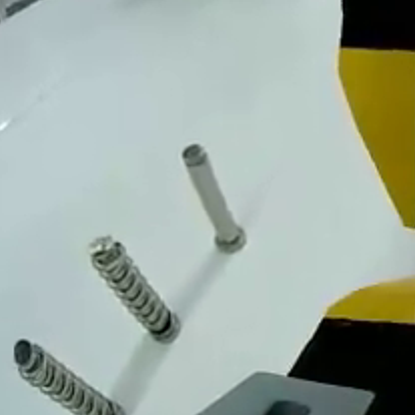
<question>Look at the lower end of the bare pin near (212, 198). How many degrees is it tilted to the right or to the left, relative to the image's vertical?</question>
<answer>right by 24 degrees</answer>
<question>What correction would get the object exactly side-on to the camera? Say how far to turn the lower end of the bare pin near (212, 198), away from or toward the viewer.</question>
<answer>turn it toward the viewer by 40 degrees</answer>
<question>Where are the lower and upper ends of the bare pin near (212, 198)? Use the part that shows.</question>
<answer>(236, 250) and (190, 145)</answer>
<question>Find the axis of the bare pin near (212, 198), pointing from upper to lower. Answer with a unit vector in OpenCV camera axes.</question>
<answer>(0.32, 0.69, 0.65)</answer>
